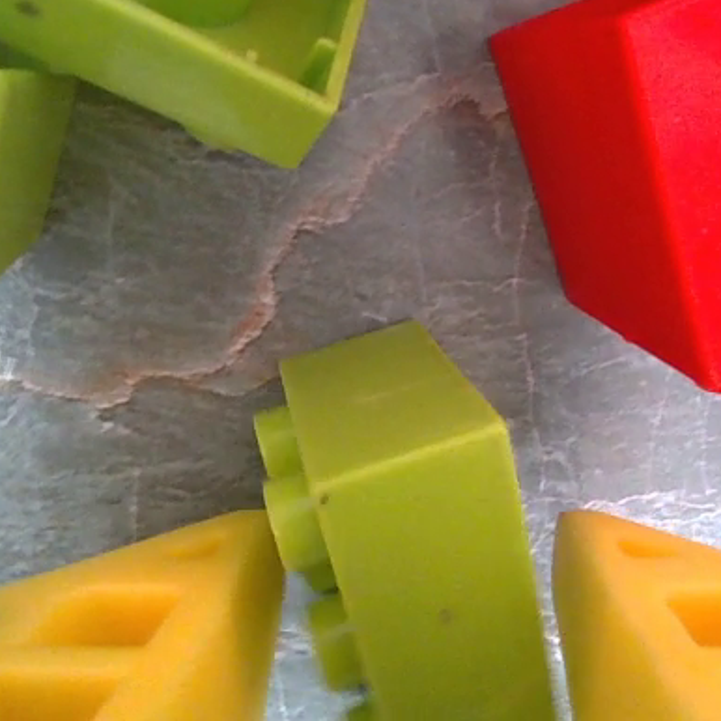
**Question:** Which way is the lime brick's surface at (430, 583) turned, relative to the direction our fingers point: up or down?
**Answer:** up

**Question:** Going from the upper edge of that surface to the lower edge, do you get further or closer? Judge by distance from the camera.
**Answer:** further

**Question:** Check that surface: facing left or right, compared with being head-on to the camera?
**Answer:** right

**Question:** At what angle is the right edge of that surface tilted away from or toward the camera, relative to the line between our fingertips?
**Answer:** 14° away

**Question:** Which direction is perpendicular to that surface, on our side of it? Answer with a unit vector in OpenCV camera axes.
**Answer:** (0.17, 0.32, -0.93)

